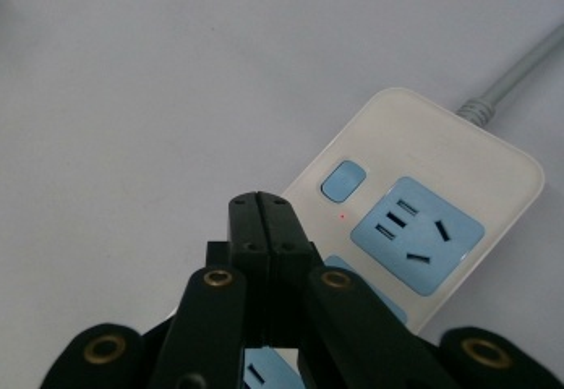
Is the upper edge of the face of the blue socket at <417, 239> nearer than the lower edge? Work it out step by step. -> Normal (right, down, forward): (-0.11, -0.33, -0.94)
Result: no
